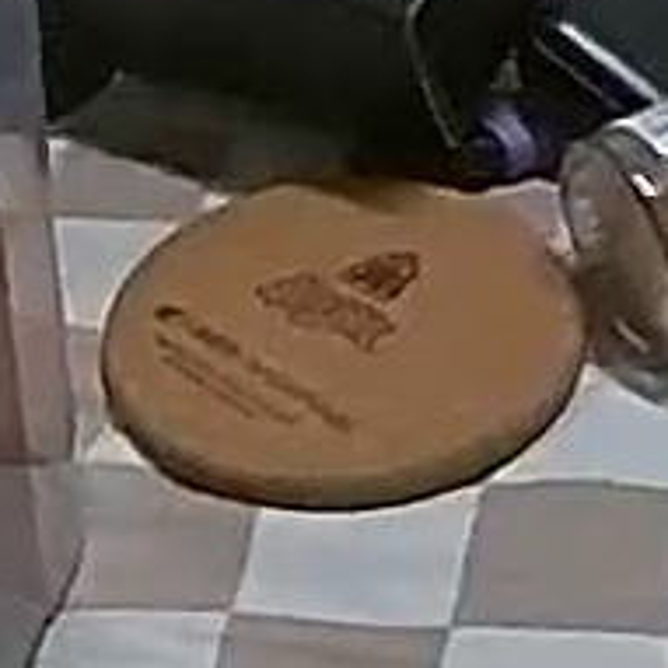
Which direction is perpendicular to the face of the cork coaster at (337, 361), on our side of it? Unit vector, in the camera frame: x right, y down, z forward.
(-0.07, -0.76, -0.65)
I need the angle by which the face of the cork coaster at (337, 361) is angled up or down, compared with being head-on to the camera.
up by 49°
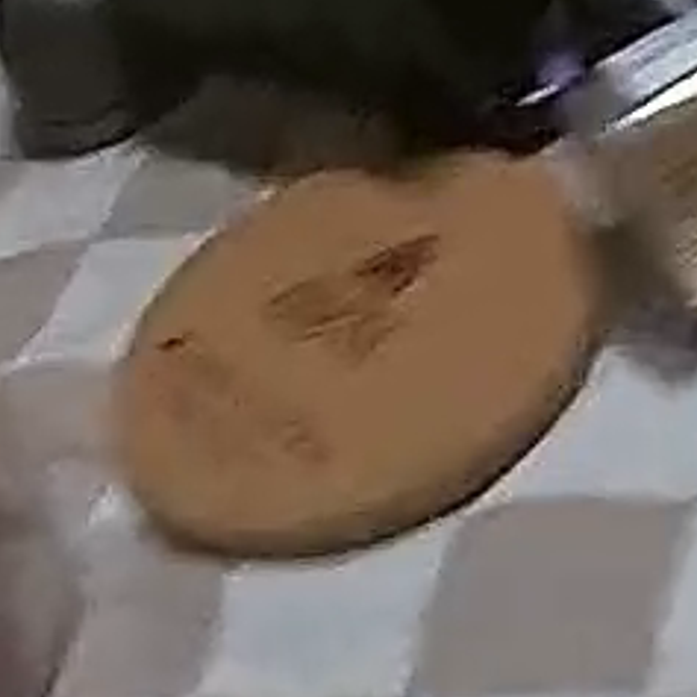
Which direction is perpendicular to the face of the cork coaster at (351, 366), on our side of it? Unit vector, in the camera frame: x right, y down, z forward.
(-0.35, -0.68, -0.64)
